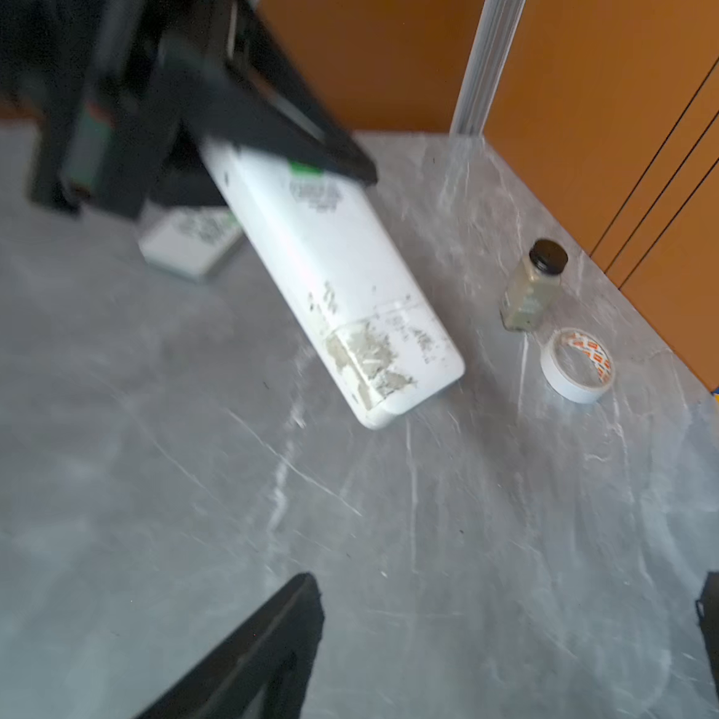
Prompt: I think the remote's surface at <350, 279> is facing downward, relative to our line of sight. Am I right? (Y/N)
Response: N

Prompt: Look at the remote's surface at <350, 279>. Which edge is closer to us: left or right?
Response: left

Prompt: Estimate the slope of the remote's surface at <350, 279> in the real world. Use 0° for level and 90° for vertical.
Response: 22°

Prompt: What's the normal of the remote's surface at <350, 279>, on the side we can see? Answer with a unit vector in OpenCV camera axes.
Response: [0.47, -0.39, -0.79]

